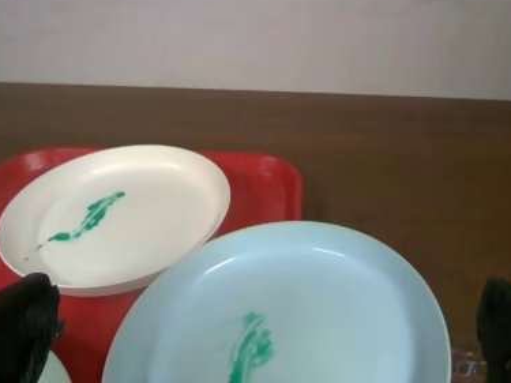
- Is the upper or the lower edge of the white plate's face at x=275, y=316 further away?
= The upper edge.
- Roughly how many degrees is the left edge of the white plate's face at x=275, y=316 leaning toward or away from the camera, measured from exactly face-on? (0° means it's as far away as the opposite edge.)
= 4° away from the camera.
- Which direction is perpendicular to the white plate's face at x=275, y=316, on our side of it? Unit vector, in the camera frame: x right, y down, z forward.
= (-0.09, -0.76, -0.64)
